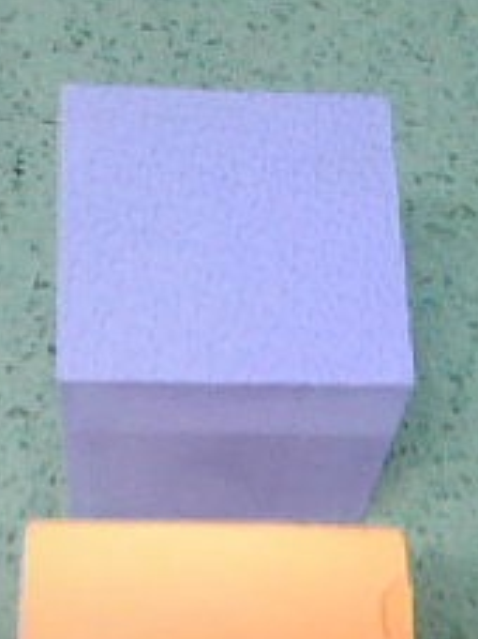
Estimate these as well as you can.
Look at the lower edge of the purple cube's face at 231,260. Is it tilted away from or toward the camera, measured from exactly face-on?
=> Toward.
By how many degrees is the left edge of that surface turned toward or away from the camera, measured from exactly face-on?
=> Toward by 4 degrees.
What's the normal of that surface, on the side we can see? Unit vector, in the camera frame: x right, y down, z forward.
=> x=0.06, y=-0.52, z=-0.85
